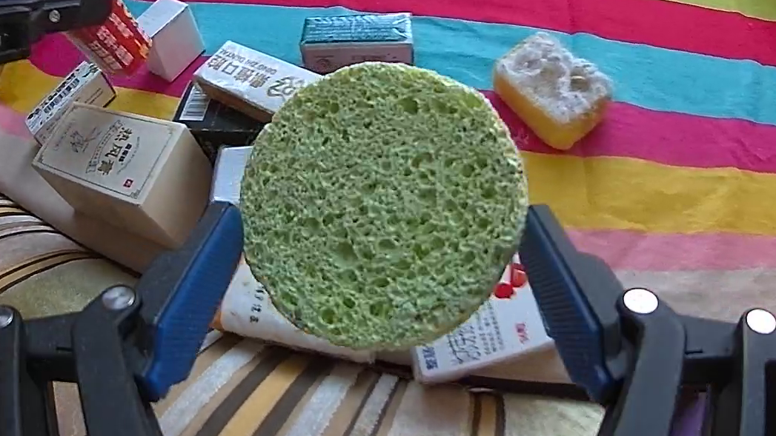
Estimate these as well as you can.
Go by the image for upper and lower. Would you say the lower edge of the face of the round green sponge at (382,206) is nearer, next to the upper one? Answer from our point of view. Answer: yes
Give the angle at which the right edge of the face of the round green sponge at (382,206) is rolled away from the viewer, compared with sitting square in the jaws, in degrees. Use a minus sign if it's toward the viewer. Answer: -9
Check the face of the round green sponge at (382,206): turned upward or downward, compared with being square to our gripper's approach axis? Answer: up
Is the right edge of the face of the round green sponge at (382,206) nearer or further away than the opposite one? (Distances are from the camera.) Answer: nearer
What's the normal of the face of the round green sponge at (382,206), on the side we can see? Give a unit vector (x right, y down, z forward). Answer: x=-0.15, y=-0.17, z=-0.98
